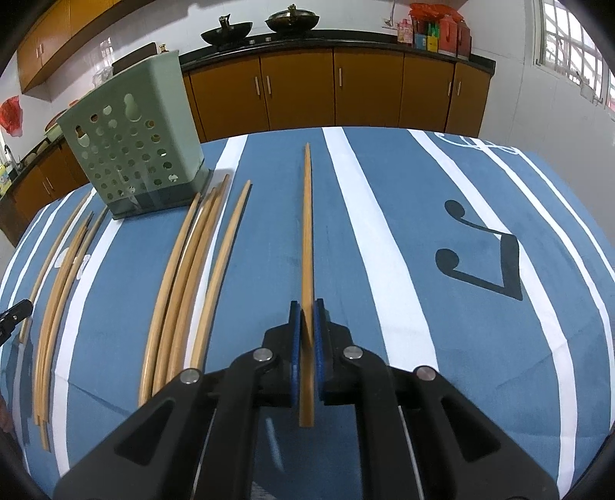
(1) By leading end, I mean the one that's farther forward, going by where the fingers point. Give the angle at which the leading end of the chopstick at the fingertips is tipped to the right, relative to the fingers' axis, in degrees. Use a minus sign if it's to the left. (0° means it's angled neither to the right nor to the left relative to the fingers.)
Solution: 0
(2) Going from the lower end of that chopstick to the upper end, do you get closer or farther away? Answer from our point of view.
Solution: Farther away.
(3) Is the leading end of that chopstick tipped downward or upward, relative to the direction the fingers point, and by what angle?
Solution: 36 degrees up.
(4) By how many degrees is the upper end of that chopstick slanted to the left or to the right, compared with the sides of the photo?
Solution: 0 degrees.
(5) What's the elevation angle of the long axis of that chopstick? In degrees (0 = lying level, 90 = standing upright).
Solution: 1 degree.
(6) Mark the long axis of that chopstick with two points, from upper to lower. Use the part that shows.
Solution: (307,143) and (308,427)
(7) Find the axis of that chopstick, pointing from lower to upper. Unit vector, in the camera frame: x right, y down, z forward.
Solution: [0.00, -0.78, 0.63]
